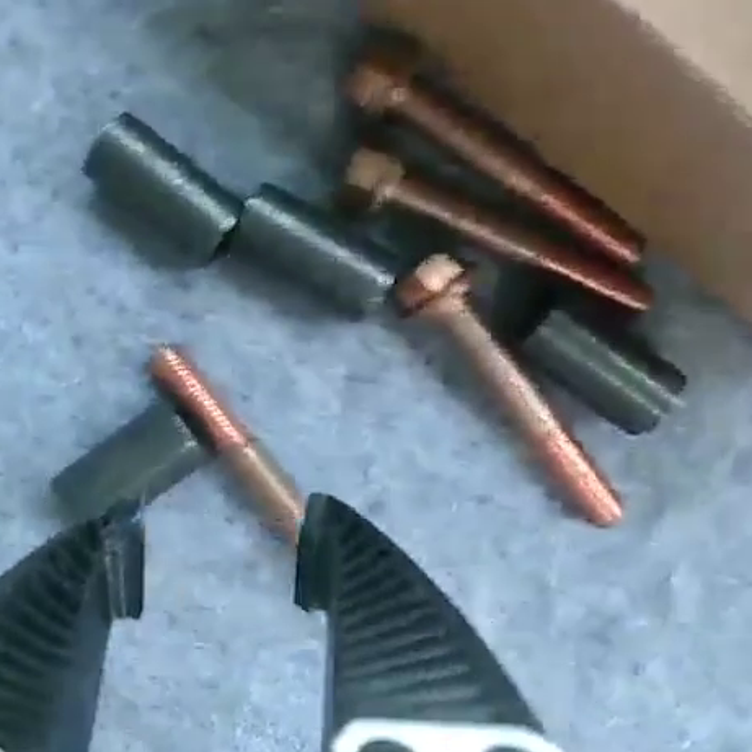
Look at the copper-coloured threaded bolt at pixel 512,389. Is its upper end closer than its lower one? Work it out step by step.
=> Ends: upper 419,266; lower 614,524
Axis, lower to upper (right, down, forward): x=-0.59, y=-0.78, z=-0.21
Result: yes
